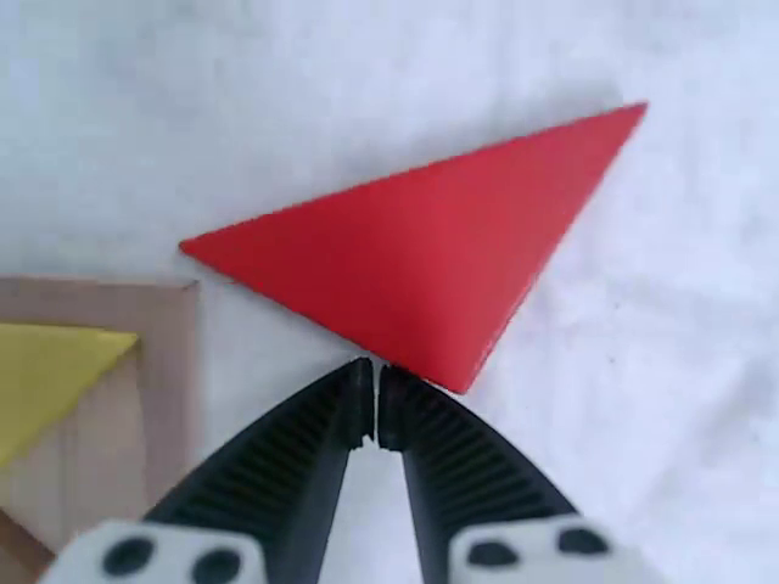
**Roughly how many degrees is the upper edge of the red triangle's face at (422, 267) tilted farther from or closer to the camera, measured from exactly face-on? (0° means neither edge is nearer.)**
closer by 5 degrees

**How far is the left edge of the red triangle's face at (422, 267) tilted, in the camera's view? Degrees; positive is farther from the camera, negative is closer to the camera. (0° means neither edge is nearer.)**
4

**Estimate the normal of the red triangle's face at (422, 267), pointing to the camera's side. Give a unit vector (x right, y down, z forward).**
[-0.13, 0.13, -0.98]

